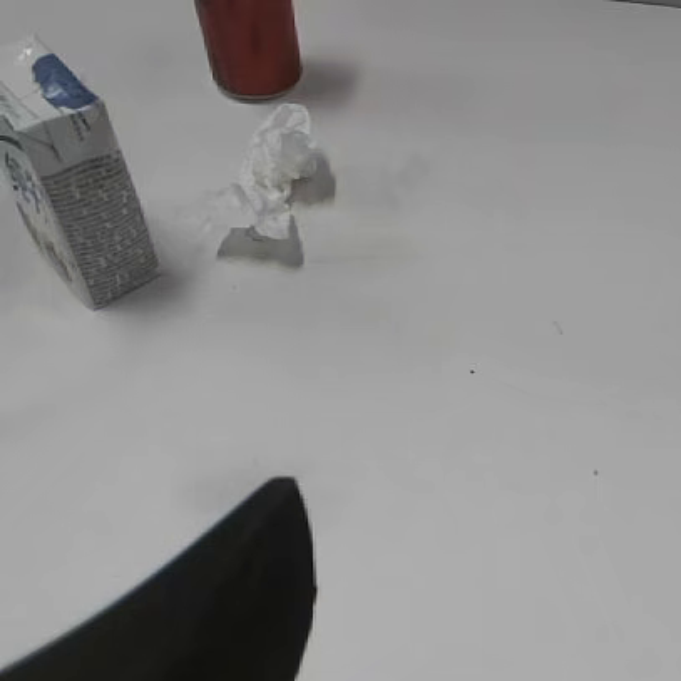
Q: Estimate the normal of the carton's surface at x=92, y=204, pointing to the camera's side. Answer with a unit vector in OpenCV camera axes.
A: (0.63, 0.54, -0.56)
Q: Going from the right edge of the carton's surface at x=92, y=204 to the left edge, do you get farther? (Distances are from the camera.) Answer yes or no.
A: No.
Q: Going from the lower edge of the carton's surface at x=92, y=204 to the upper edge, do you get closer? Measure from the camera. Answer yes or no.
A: Yes.
